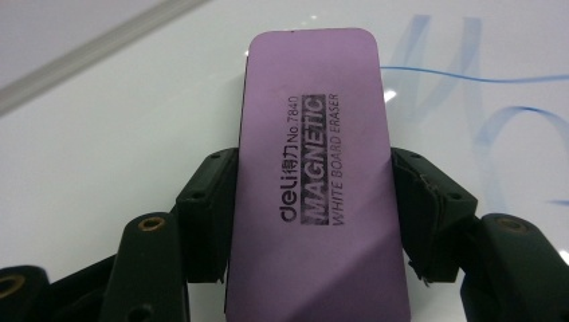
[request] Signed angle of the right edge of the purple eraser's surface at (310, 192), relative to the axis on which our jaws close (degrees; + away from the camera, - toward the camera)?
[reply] -3
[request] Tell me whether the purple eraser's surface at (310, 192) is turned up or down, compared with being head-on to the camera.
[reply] Up
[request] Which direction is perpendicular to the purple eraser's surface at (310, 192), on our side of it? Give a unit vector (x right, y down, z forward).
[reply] (-0.06, -0.33, -0.94)
